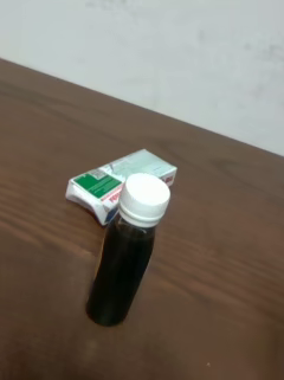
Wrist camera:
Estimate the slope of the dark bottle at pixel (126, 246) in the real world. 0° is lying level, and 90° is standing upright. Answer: 82 degrees.
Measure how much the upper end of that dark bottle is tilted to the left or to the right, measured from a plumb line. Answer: Left by 2 degrees.
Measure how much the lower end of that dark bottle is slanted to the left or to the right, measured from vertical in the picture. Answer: Left by 18 degrees.
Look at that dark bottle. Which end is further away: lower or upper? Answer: Lower.
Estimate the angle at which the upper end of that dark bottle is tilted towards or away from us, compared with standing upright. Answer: Away by 8 degrees.
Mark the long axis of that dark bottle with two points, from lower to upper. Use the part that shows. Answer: (102, 324) and (149, 174)
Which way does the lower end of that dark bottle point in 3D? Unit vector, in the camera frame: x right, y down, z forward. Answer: (-0.27, 0.85, 0.45)
